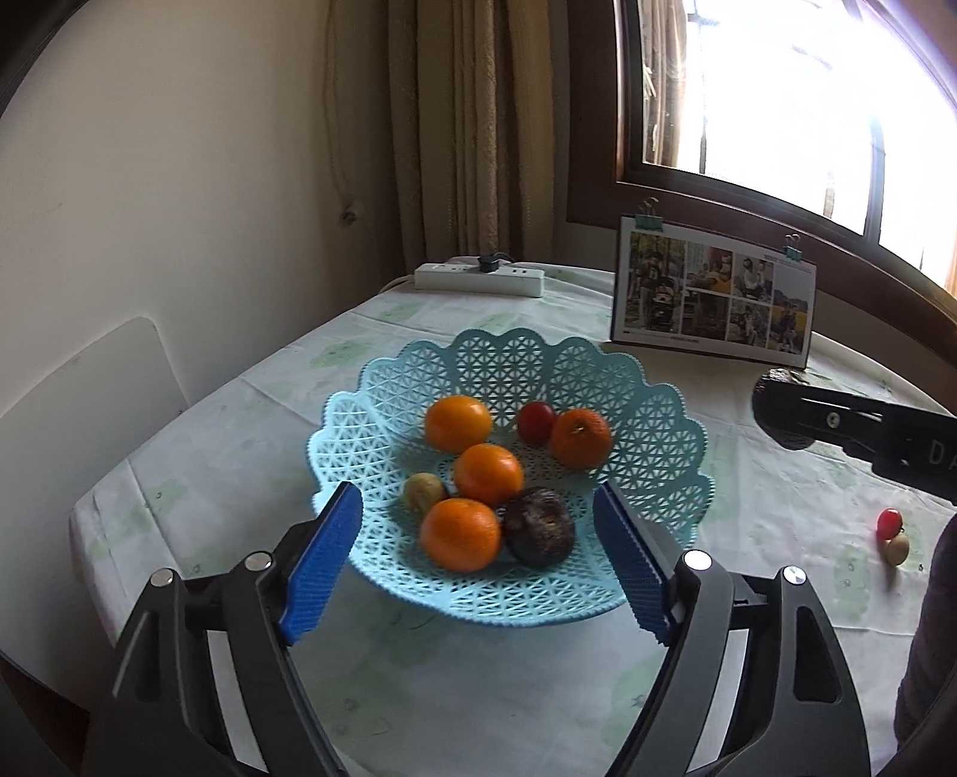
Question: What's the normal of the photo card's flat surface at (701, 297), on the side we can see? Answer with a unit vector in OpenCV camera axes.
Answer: x=-0.16, y=0.28, z=-0.95

